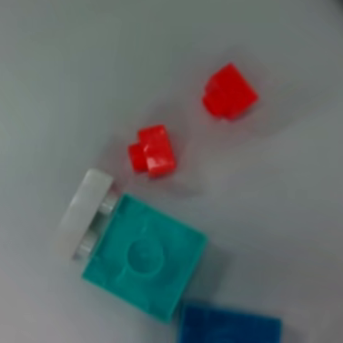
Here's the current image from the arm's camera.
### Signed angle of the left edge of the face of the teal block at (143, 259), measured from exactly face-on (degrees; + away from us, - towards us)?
-3

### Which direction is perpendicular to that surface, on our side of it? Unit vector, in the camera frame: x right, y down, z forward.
[0.10, -0.12, -0.99]

